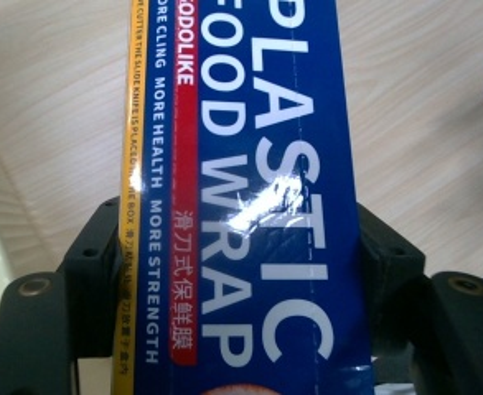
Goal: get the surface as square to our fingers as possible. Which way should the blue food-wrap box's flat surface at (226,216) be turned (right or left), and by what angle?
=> turn it 3° left
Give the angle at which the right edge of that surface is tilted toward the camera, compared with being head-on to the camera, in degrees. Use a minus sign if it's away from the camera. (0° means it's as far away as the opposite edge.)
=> -8
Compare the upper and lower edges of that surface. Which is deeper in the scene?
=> upper
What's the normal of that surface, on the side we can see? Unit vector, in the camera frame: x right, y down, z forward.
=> x=0.17, y=-0.27, z=-0.95
